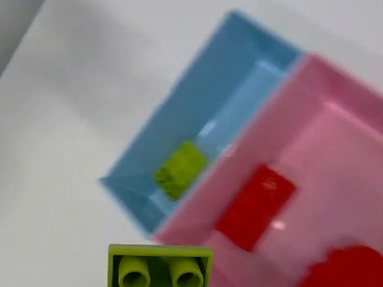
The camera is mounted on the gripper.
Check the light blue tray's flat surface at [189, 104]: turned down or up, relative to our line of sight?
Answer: Down
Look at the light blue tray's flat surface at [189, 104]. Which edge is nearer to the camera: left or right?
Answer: Left
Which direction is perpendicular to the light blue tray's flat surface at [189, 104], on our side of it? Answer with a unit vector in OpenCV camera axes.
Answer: (0.62, 0.53, -0.58)
